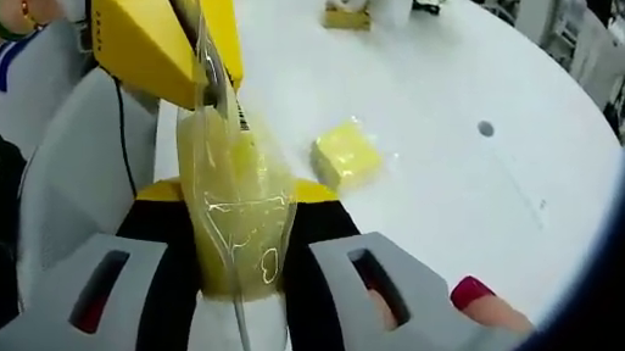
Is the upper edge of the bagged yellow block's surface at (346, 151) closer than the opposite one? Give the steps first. Normal (right, down, forward): x=0.07, y=-0.52, z=-0.85
Result: no
